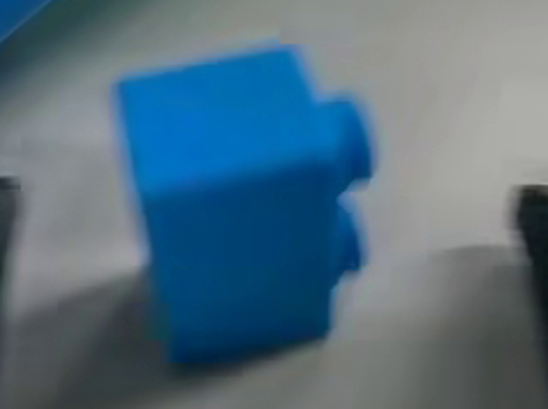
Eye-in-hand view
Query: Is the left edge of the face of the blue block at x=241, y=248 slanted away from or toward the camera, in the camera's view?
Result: toward
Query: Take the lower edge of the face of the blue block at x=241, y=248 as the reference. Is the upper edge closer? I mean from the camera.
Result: yep
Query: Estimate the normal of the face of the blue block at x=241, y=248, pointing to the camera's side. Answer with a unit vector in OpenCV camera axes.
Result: x=0.17, y=0.70, z=-0.69
